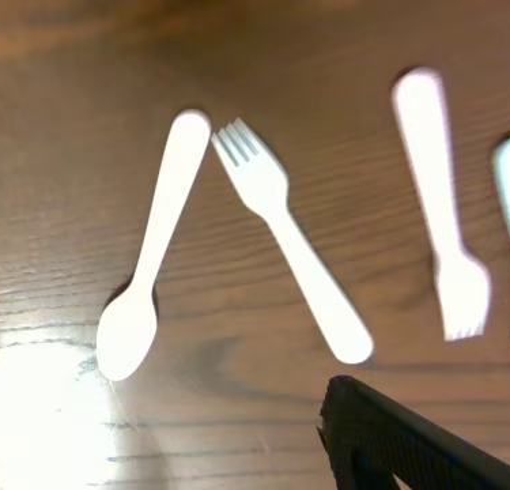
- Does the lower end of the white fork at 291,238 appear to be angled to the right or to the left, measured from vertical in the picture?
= Right.
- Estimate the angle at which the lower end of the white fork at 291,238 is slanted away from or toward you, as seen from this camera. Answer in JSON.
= {"direction": "away", "degrees": 16}
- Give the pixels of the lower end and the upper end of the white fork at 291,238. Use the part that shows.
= 361,362 and 227,125
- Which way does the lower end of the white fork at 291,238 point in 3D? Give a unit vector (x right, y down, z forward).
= [0.47, 0.85, 0.24]
